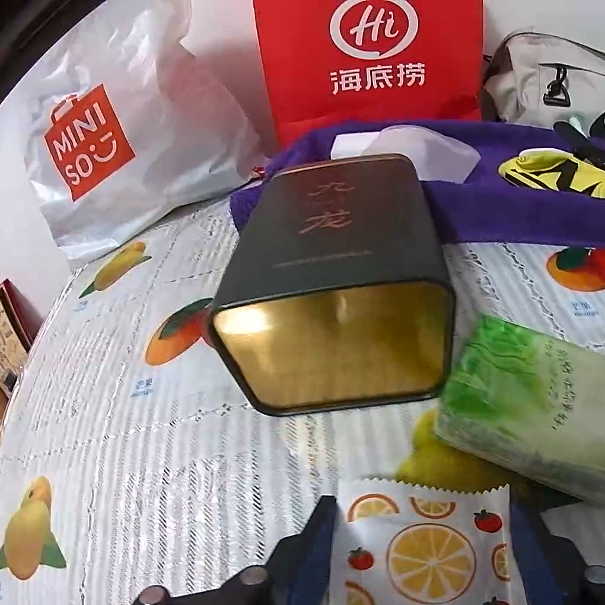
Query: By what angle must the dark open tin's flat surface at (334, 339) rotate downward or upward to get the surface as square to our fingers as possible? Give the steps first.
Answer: Normal (right, down, forward): (-0.09, 0.65, -0.75)
Fingers: (0.32, 0.03, 0.95)
Result: turn it upward by 43°
